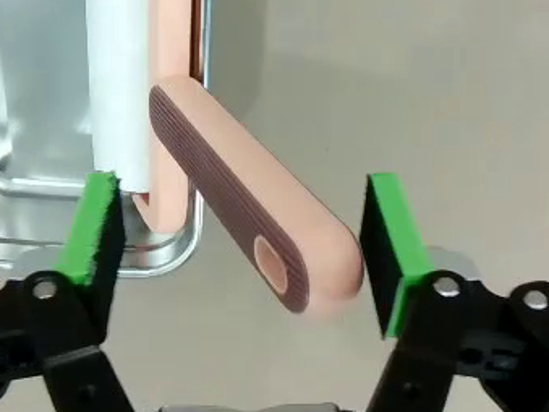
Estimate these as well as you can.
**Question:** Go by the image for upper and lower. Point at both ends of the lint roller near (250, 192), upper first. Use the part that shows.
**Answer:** (158, 78) and (345, 303)

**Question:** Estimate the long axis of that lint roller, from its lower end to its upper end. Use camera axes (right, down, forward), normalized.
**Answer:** [-0.48, -0.55, 0.68]

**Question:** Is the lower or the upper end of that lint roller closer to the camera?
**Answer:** Lower

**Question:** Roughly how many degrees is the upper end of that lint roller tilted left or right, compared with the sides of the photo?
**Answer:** 40° left

